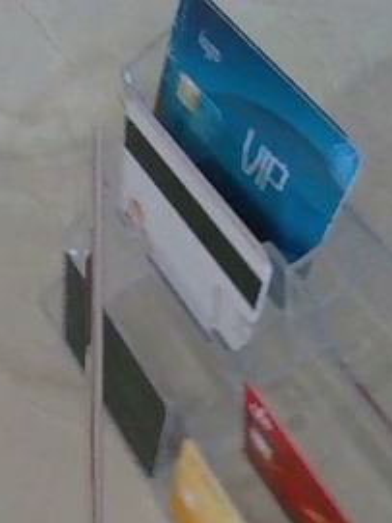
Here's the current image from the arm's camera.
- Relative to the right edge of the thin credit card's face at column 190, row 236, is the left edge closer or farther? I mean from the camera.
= Farther.
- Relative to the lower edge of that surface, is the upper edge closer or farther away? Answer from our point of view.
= Closer.
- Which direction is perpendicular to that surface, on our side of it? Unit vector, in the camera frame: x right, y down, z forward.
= x=-0.85, y=0.25, z=-0.46
